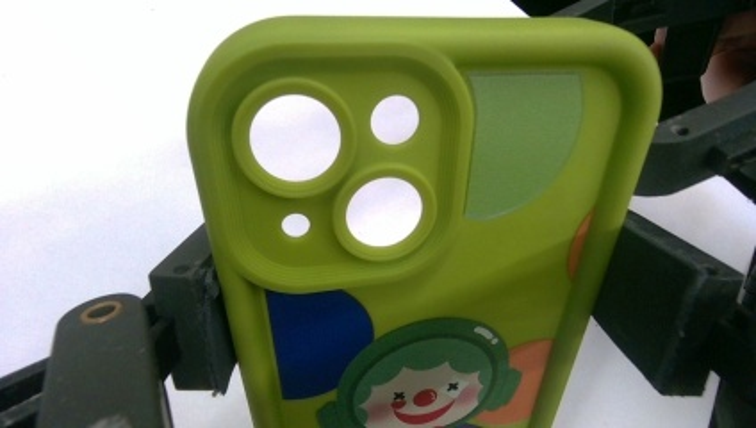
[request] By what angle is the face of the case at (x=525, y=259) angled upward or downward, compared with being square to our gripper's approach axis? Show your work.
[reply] Normal (right, down, forward): x=0.16, y=0.44, z=-0.88
Fingers: x=0.00, y=-0.30, z=0.95
Result: 9° downward
